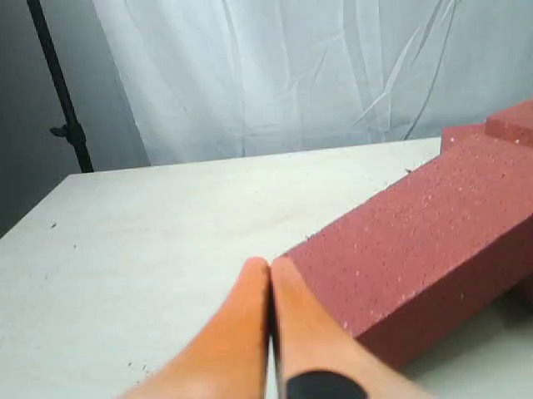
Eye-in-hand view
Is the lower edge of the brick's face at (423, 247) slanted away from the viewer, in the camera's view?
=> No.
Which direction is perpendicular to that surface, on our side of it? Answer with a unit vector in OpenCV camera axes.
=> (-0.31, -0.76, -0.57)
